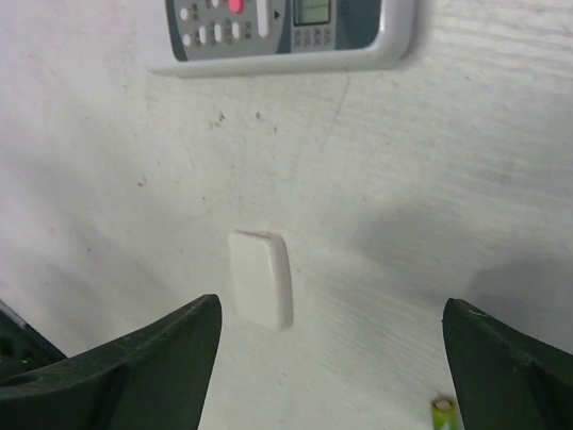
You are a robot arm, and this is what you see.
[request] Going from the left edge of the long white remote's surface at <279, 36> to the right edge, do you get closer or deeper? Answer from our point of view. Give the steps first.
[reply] Normal (right, down, forward): (-0.64, 0.23, -0.73)
Result: Closer
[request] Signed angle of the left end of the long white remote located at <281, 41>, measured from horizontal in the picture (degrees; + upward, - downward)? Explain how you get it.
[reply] Ends: left <141, 46>; right <414, 39>
Result: -1
